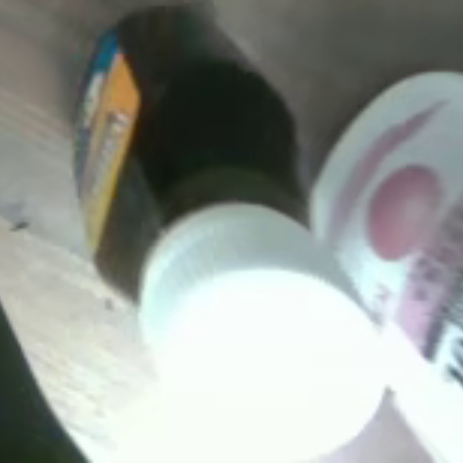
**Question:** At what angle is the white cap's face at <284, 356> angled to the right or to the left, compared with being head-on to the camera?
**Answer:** To the right by 16 degrees.

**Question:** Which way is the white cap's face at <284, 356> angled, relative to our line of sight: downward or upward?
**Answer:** Downward.

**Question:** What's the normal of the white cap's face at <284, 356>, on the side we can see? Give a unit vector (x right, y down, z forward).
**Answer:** x=0.22, y=0.35, z=-0.91

